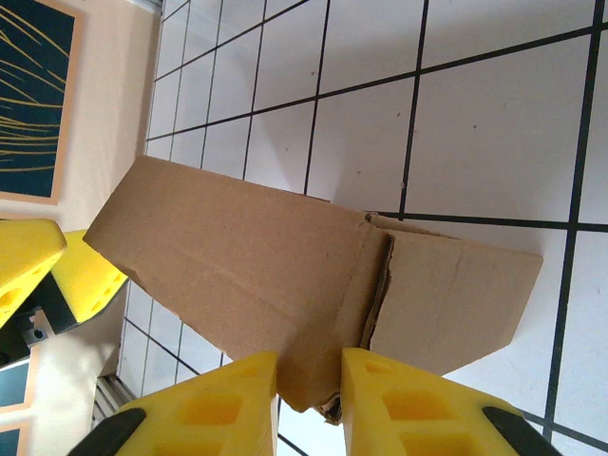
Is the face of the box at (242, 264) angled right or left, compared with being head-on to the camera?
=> left
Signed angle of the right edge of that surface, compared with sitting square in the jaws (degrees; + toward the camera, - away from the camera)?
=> 37
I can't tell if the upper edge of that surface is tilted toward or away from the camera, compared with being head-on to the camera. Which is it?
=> away from the camera
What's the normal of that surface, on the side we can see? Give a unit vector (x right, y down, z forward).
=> x=-0.61, y=-0.29, z=-0.74
